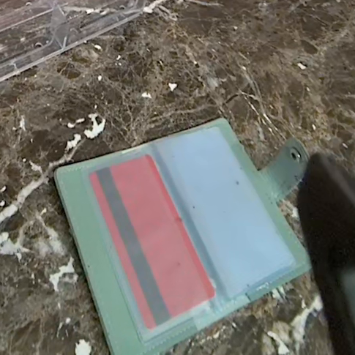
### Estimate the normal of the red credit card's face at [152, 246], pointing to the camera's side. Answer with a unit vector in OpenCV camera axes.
[0.42, -0.42, -0.81]

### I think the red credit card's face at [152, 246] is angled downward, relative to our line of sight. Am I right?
no

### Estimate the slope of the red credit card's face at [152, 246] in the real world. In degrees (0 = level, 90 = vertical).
1°

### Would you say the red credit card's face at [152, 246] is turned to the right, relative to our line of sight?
yes

